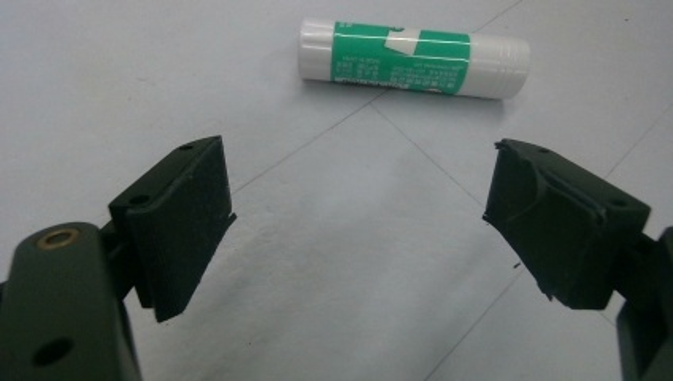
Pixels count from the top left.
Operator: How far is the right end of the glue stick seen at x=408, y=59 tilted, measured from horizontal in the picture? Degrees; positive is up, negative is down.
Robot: -7
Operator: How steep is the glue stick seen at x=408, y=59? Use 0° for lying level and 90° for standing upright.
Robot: 1°.
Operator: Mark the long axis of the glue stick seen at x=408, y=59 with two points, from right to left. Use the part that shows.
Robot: x=527, y=73 and x=299, y=47
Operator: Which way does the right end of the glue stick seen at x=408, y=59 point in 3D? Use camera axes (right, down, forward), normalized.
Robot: (0.99, 0.12, -0.02)
